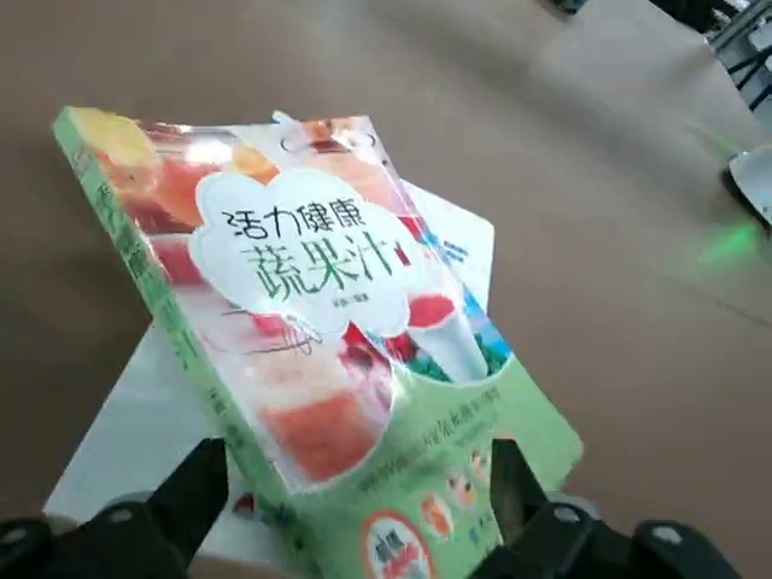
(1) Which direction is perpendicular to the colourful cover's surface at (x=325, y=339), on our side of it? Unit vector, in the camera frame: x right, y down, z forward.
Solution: (0.53, -0.45, -0.71)
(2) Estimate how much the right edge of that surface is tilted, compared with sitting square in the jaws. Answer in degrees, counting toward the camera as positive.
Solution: -33
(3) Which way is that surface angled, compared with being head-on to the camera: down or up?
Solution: up
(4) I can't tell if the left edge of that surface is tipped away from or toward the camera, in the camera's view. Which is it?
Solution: toward
